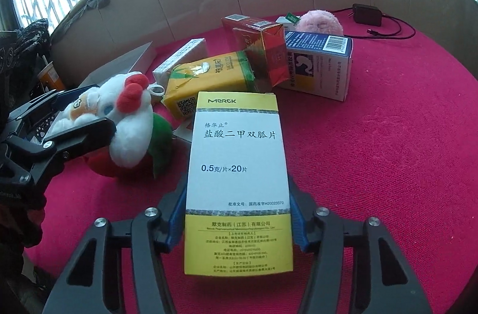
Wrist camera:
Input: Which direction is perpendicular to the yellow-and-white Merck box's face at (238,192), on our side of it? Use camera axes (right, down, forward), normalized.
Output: [0.07, -0.39, -0.92]
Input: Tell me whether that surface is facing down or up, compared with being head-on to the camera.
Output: Up.
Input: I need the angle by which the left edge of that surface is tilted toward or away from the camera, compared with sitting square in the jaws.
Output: Toward the camera by 3 degrees.
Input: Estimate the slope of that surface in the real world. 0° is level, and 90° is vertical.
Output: 21 degrees.
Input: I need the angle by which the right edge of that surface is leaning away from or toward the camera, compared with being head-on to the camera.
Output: Away from the camera by 4 degrees.
